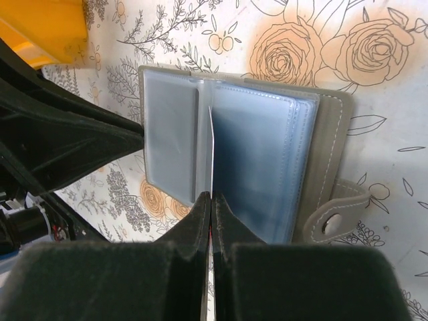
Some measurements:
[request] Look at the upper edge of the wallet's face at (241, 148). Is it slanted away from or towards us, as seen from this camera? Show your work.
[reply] Normal (right, down, forward): x=-0.71, y=0.22, z=-0.67
Result: towards
